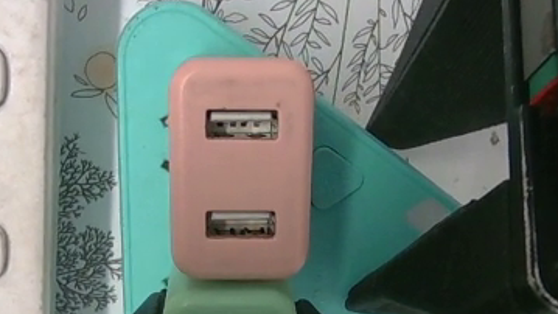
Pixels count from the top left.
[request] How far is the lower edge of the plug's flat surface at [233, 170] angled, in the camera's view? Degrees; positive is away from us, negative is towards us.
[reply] 8
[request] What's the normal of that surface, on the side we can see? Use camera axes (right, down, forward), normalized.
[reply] (0.10, 0.12, -0.99)
